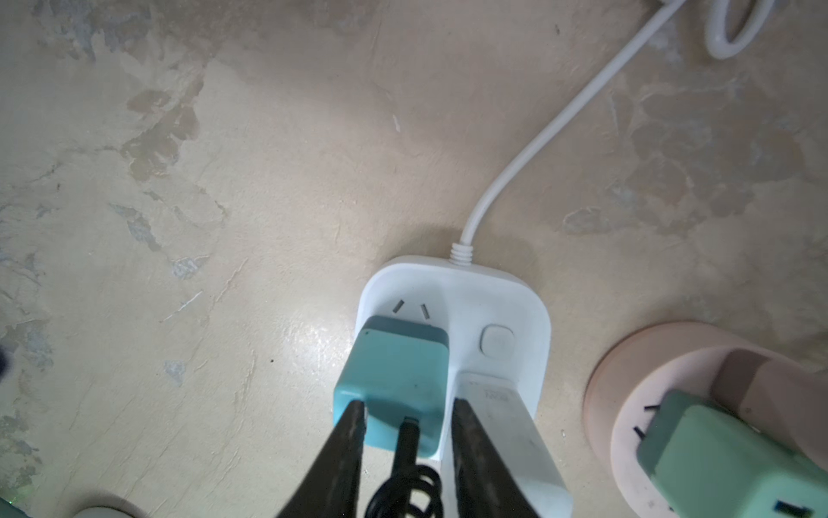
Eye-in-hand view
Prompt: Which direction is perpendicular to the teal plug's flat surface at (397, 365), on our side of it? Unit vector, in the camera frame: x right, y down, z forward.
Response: [0.11, -0.89, -0.43]

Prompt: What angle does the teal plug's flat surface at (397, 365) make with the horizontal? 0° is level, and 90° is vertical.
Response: 74 degrees.

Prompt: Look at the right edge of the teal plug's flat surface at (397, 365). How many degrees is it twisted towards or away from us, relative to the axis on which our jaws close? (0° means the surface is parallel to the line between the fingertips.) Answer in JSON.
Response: {"direction": "away", "degrees": 6}

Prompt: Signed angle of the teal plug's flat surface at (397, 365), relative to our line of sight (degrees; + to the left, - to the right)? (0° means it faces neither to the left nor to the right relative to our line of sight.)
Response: -7

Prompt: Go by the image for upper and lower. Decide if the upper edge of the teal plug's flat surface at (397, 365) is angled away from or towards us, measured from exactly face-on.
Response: Away.

